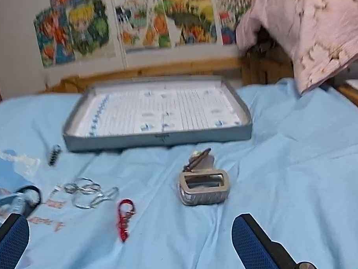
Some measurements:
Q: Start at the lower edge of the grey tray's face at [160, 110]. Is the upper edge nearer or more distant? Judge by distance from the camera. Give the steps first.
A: Normal (right, down, forward): x=-0.02, y=-0.81, z=-0.59
Result: More distant
